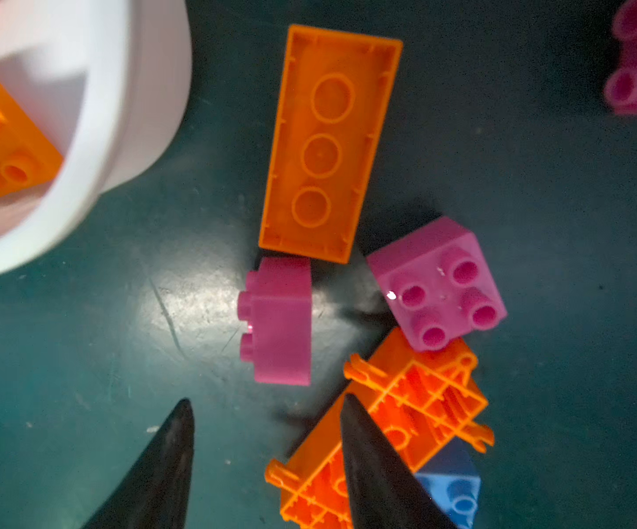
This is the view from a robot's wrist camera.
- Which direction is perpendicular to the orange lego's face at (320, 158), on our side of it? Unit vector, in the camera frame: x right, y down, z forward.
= [0.09, 0.40, -0.91]
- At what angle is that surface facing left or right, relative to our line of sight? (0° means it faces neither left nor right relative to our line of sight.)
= right by 6°
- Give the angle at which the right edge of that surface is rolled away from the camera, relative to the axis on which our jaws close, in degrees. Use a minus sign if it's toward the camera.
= -6
